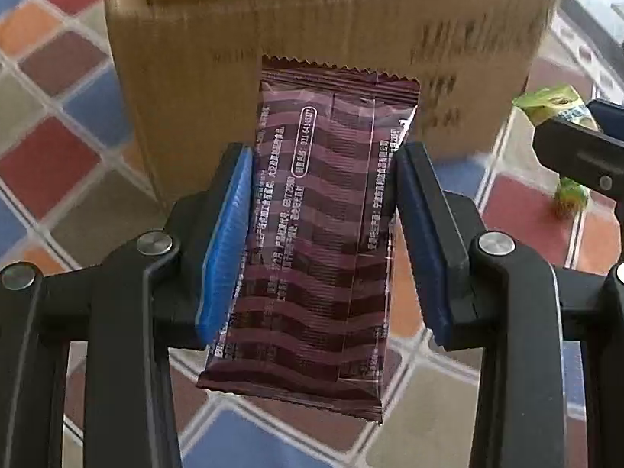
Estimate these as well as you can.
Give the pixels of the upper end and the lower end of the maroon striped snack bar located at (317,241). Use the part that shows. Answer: (340,67) and (291,411)
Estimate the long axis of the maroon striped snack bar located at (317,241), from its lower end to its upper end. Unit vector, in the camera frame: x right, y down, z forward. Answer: (0.14, -0.98, 0.13)
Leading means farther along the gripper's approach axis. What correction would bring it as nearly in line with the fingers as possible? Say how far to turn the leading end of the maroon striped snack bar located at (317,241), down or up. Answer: turn it down by 43°
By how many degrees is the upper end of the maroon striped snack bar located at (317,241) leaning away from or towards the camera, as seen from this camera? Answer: away by 8°
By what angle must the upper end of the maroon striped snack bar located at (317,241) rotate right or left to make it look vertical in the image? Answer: turn it left by 8°
